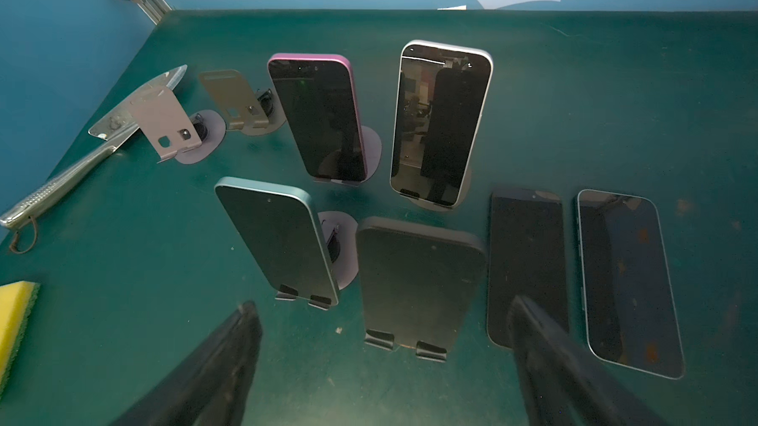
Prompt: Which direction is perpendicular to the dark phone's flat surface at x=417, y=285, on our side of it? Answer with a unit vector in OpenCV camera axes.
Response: (-0.21, 0.76, -0.62)

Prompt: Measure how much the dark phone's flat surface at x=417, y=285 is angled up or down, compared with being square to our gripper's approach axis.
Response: Down by 13 degrees.

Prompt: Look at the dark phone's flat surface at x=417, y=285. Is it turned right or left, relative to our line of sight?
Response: Left.

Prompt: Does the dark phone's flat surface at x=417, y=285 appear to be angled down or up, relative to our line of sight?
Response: Down.

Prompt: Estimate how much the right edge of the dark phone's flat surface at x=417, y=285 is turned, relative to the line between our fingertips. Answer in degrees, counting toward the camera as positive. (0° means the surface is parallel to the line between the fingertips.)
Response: 13

